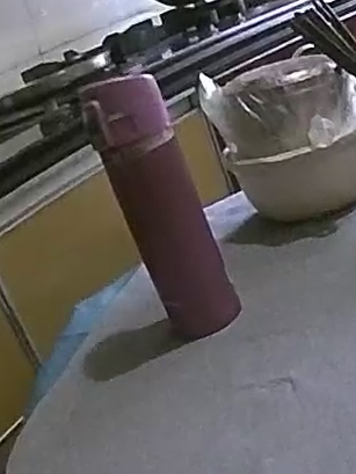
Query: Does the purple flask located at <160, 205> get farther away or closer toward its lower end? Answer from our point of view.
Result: Farther away
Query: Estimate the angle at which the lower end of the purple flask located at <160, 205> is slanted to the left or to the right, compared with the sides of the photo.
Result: 22° right
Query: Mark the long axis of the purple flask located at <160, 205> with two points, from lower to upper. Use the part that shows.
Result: <214, 332> and <112, 76>
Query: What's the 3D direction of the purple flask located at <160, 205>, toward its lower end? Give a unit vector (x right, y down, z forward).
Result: [0.37, 0.87, 0.32]
